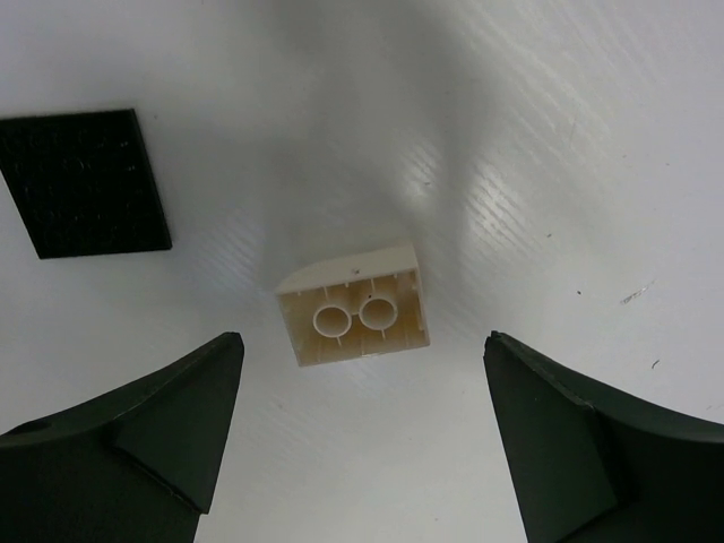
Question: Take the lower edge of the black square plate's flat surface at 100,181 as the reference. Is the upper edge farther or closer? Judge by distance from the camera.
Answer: Closer.

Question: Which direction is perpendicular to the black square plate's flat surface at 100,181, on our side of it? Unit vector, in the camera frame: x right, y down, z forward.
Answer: x=0.01, y=0.41, z=-0.91

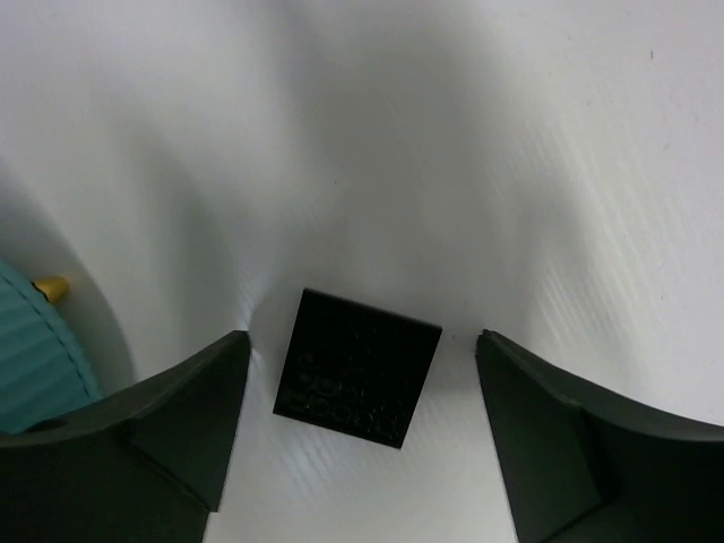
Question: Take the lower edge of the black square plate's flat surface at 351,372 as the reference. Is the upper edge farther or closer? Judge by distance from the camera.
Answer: Closer.

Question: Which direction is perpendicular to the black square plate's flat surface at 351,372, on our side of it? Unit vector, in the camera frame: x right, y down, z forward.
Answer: x=-0.06, y=0.21, z=-0.98

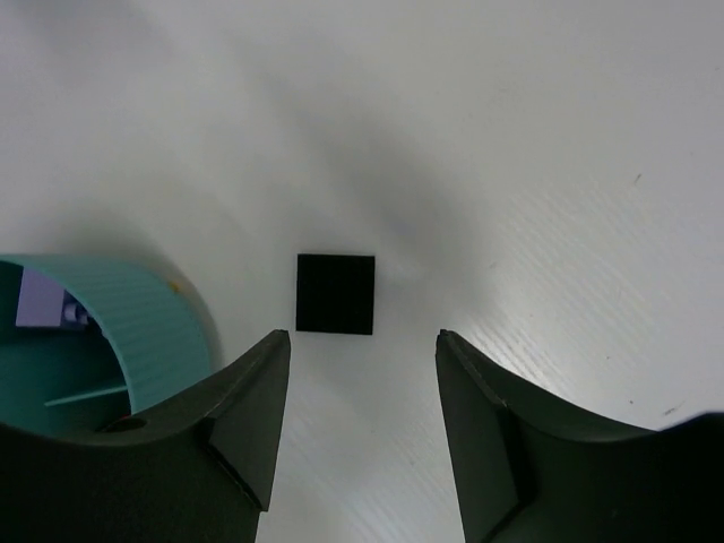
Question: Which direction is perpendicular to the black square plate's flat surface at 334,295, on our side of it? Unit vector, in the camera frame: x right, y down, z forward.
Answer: x=-0.13, y=0.01, z=-0.99

